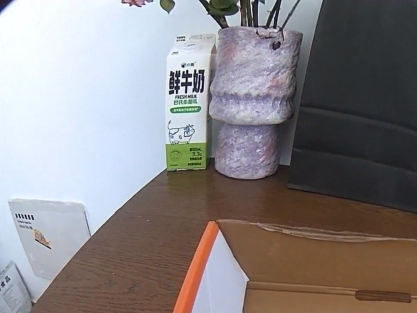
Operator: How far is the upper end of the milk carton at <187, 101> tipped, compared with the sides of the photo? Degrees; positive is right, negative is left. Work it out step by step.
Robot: Ends: upper <192, 34>; lower <187, 170>
Result: 2
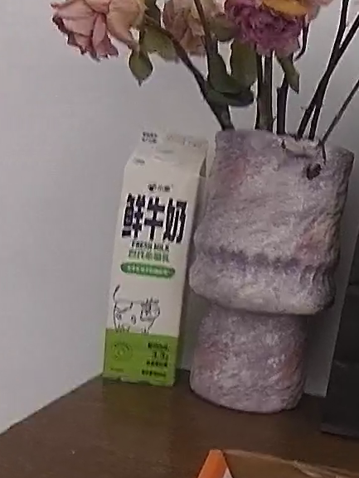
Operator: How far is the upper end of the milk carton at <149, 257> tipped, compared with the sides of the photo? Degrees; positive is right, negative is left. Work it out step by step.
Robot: Ends: upper <167, 133>; lower <139, 383>
Result: 6
